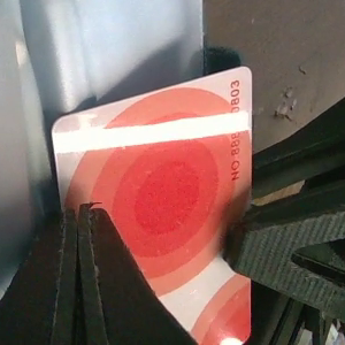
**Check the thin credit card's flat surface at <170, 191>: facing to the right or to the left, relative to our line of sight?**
right

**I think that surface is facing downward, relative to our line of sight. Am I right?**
yep

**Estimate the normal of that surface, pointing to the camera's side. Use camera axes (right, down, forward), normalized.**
(0.63, 0.36, -0.69)

